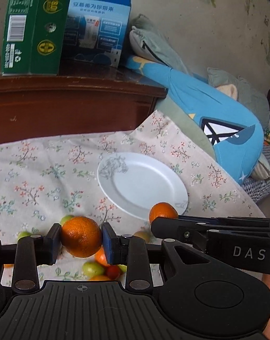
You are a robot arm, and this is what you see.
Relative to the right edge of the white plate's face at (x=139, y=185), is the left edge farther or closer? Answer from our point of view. closer
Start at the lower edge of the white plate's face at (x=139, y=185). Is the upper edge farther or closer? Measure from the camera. farther
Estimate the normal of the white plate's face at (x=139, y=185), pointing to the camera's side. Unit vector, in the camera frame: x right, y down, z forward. (0.33, -0.75, -0.57)
